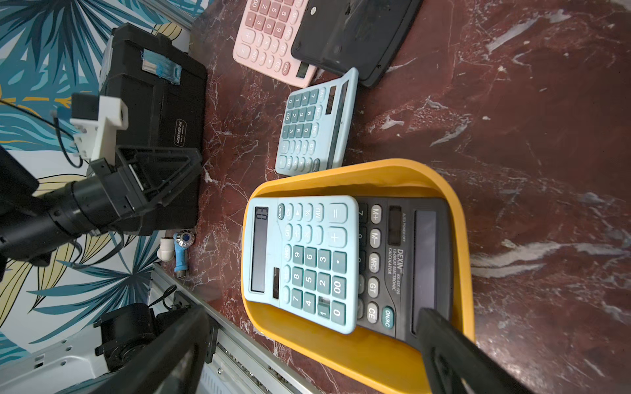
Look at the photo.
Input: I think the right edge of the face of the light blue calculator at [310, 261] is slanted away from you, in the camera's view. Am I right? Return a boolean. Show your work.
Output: Normal (right, down, forward): (-0.60, -0.09, -0.79)
Result: false
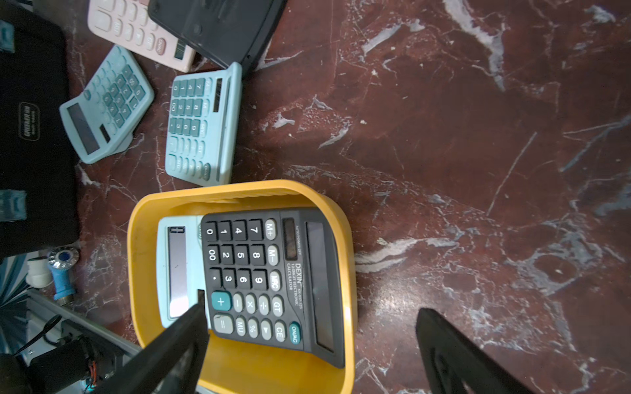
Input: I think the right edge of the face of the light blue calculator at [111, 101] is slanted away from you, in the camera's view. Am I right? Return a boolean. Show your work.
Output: Normal (right, down, forward): (-0.28, -0.04, -0.96)
Result: false
